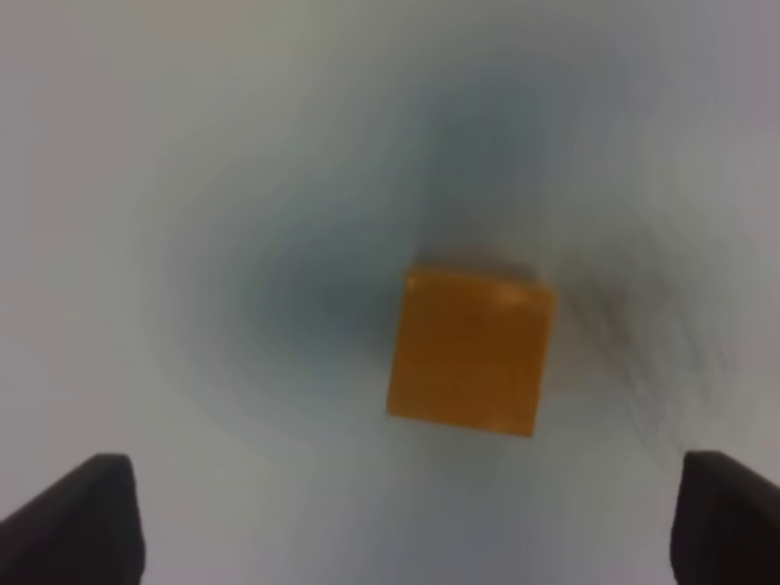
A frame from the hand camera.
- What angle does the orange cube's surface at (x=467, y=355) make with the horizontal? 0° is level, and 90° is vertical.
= 3°
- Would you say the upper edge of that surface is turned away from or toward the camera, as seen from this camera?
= toward the camera
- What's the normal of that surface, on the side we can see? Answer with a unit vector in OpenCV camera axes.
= x=-0.12, y=0.15, z=-0.98
